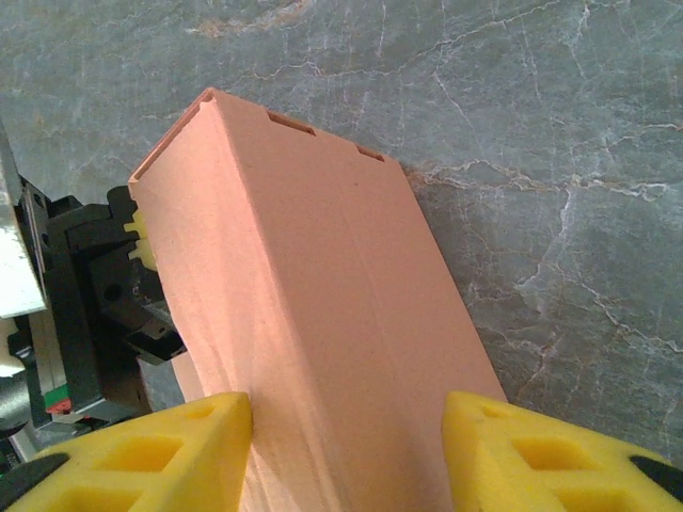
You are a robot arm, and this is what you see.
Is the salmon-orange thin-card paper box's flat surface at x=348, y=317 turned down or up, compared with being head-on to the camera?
up
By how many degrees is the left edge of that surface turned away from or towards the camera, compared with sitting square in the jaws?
47 degrees towards
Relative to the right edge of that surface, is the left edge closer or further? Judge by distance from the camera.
closer
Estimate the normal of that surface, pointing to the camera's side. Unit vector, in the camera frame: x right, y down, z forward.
[0.73, -0.41, -0.55]
